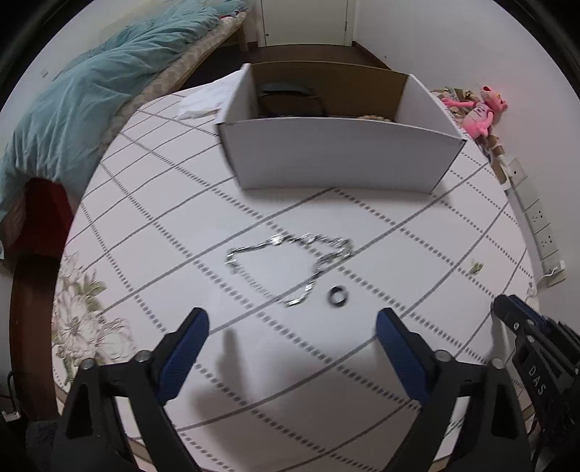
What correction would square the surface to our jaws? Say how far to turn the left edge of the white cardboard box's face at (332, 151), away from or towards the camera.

0°

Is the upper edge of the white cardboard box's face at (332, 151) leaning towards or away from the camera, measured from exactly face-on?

towards

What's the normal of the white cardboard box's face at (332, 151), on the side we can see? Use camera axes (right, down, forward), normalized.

(0.00, 0.91, -0.42)

